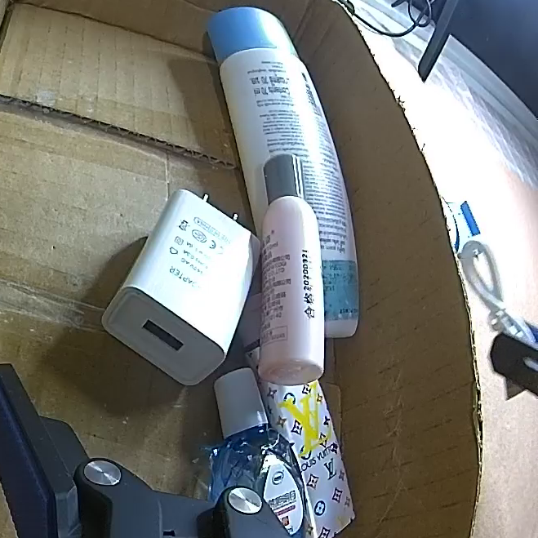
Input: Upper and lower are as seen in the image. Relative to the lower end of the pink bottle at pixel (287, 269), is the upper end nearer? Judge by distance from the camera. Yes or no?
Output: No.
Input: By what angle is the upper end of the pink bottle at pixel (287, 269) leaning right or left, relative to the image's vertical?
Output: 0 degrees.
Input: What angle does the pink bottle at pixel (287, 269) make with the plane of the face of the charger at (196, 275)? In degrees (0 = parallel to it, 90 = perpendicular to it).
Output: 14 degrees.
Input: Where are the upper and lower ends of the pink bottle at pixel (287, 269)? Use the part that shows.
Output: (280, 153) and (280, 385)
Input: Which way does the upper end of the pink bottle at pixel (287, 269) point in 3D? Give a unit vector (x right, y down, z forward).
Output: [0.01, -0.91, 0.41]
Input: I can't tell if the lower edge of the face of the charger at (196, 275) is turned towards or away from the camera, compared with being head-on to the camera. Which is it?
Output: Towards.
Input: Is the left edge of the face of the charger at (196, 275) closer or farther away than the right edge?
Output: Closer.
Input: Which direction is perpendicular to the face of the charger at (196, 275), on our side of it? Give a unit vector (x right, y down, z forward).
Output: [0.59, -0.54, -0.61]
